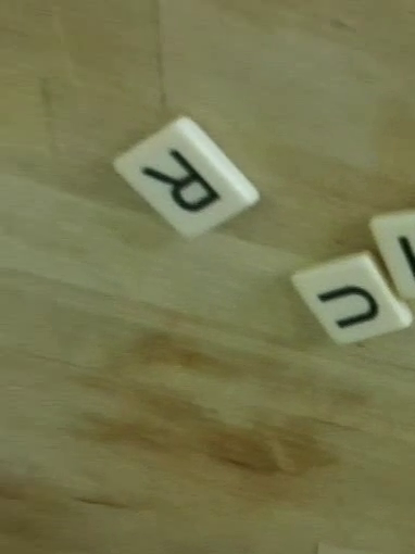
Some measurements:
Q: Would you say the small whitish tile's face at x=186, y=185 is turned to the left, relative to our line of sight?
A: Yes
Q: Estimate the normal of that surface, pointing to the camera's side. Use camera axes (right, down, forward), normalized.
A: x=-0.43, y=0.48, z=-0.76
